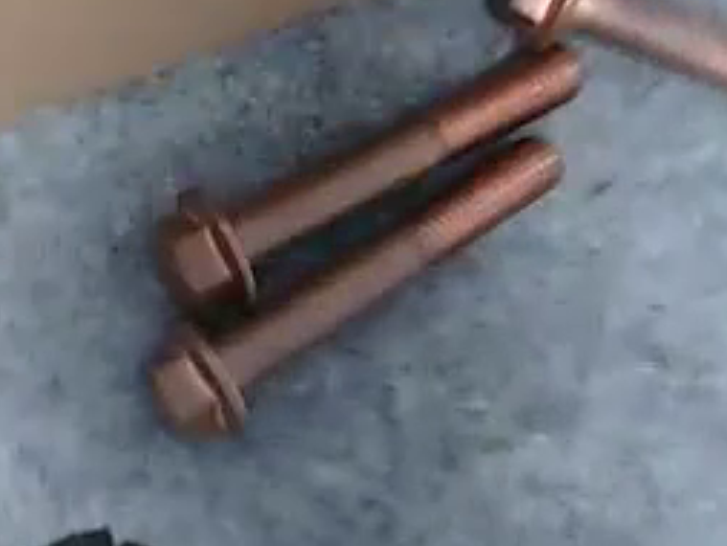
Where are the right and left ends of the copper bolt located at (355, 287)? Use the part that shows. (559, 154) and (161, 412)
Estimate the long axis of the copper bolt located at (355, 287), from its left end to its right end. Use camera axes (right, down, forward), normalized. [0.77, -0.50, 0.38]
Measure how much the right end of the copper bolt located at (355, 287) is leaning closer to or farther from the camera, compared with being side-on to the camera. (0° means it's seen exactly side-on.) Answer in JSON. {"direction": "farther", "degrees": 23}
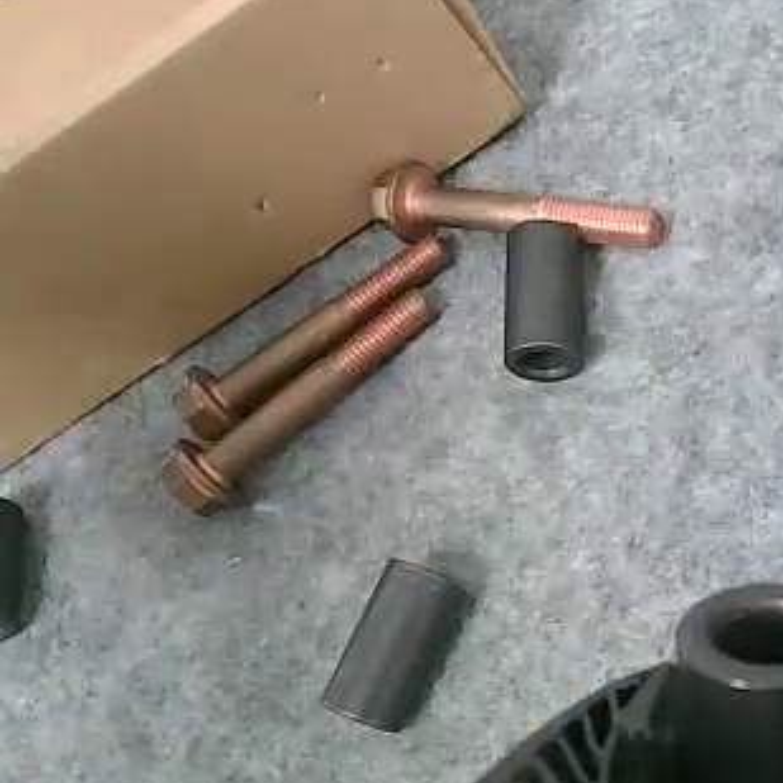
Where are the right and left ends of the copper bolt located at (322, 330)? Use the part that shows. (447, 238) and (189, 427)
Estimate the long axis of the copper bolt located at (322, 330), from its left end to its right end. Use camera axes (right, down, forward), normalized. [0.77, -0.61, -0.17]
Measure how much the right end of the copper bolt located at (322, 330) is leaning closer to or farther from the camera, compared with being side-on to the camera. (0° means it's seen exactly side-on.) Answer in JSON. {"direction": "closer", "degrees": 10}
